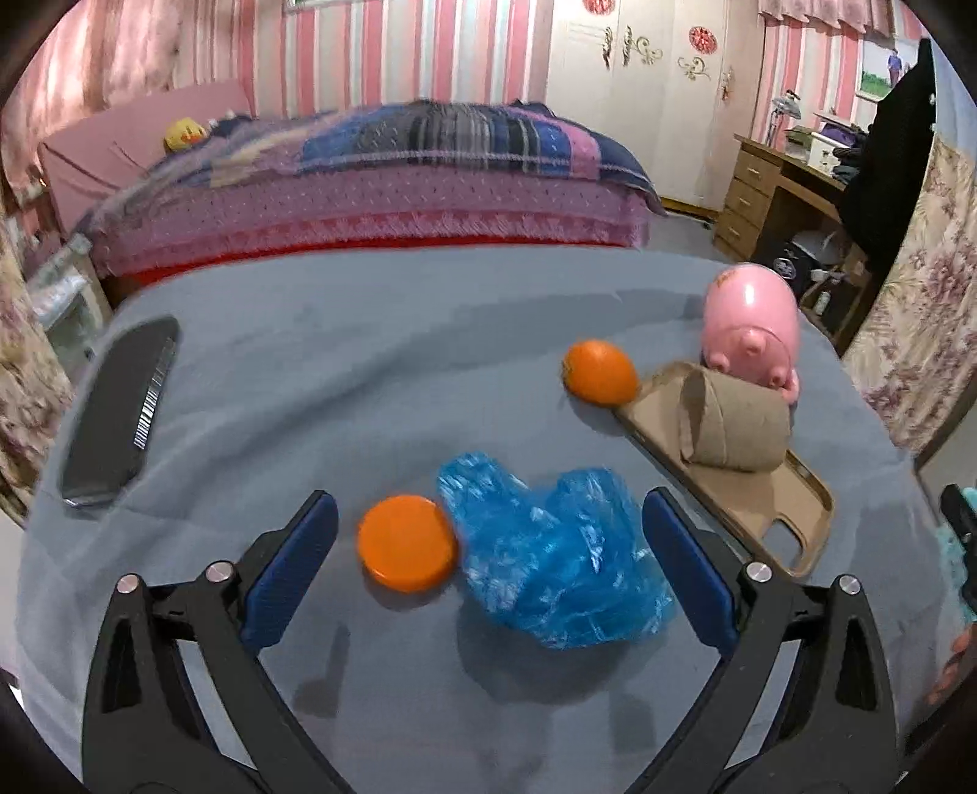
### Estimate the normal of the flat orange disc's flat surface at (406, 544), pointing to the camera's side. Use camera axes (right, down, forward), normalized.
x=0.07, y=-0.66, z=-0.75

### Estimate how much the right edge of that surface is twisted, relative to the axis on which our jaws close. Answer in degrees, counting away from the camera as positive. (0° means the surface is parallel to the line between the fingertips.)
3

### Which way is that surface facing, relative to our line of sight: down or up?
up

